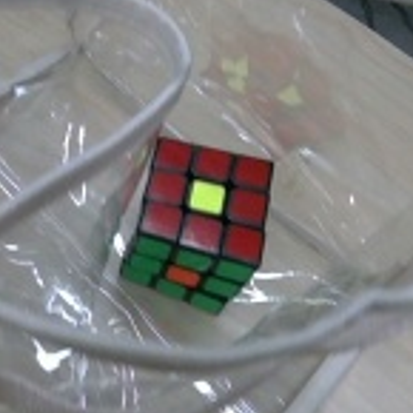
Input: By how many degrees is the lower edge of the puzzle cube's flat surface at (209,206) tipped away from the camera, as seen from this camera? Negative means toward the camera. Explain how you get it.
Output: Normal (right, down, forward): (0.16, -0.50, -0.85)
Result: -30
